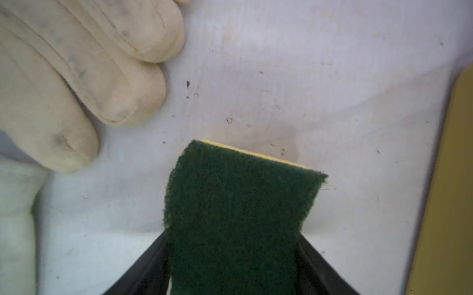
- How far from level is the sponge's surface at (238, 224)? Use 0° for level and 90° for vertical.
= 6°
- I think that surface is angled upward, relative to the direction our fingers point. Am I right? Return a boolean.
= True
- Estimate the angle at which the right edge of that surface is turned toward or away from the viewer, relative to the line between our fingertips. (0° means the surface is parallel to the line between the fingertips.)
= 0°
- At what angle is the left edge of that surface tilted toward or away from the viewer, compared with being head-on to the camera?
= 2° toward the viewer
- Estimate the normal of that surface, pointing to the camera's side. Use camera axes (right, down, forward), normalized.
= [0.02, 0.02, -1.00]
